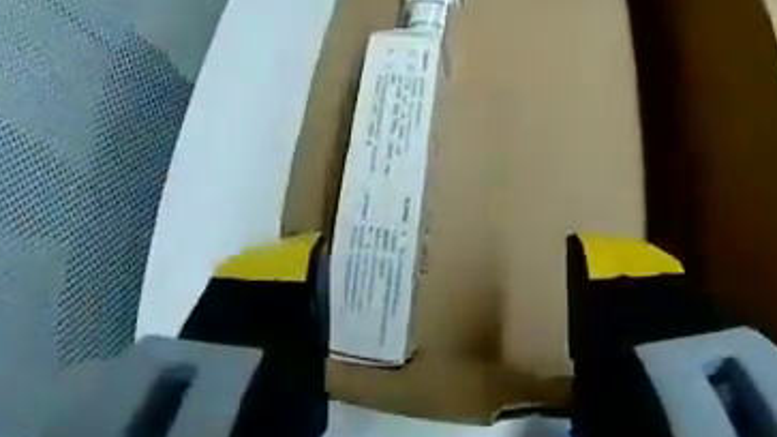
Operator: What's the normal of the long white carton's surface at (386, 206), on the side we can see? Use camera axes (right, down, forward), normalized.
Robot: x=-0.18, y=-0.17, z=-0.97
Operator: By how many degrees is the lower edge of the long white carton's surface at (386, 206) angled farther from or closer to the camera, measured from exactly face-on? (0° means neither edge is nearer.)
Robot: closer to the camera by 12 degrees
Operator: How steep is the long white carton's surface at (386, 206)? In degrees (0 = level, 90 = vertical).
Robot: 2 degrees
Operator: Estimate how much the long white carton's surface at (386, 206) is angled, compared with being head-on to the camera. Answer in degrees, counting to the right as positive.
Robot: -11
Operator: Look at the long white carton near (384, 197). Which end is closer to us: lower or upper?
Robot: the lower end
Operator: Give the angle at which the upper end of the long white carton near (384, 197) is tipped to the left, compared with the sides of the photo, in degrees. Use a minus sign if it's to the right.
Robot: -6
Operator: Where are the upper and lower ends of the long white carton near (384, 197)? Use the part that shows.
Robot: (405, 28) and (368, 364)
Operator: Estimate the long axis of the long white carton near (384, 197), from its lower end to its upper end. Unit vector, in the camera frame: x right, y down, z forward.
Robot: x=0.11, y=-0.98, z=0.15
